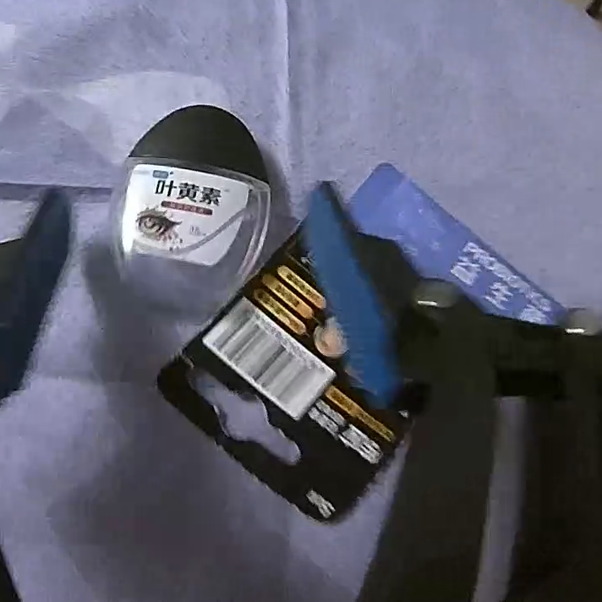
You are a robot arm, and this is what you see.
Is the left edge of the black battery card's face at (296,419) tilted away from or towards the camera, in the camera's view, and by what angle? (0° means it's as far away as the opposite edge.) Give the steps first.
Normal (right, down, forward): (0.14, -0.19, -0.97)
Result: Towards by 8 deg.

